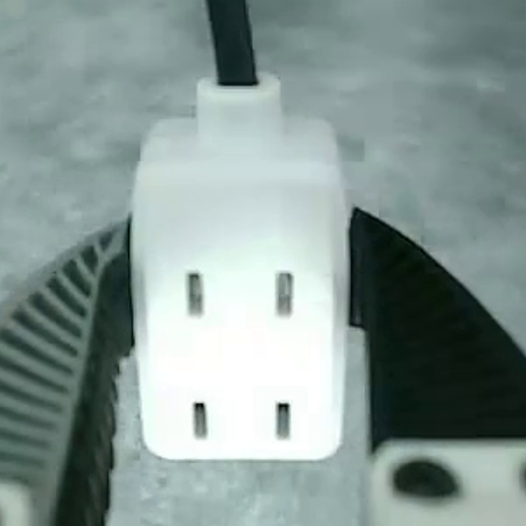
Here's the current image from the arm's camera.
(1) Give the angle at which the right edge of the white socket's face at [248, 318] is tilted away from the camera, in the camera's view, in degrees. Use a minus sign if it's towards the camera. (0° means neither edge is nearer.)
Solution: -1
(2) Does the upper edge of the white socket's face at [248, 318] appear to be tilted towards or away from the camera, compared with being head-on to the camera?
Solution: towards
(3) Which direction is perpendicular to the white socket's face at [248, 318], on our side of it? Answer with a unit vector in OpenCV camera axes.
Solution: [0.00, 0.41, -0.91]
